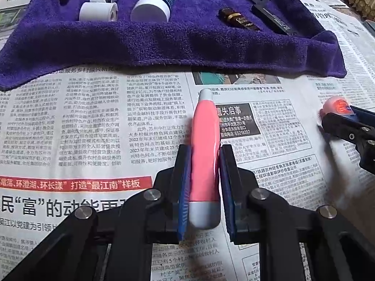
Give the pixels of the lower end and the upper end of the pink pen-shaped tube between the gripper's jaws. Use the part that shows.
(204, 229) and (204, 88)
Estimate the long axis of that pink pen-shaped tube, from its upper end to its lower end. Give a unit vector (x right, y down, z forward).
(-0.04, 0.91, -0.42)
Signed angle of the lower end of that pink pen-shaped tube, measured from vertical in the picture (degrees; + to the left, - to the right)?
0
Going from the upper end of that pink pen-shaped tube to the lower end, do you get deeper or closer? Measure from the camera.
closer
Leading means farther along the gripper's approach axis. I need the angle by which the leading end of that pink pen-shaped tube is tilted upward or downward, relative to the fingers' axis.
38° up
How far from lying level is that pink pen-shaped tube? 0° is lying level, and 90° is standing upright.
2°
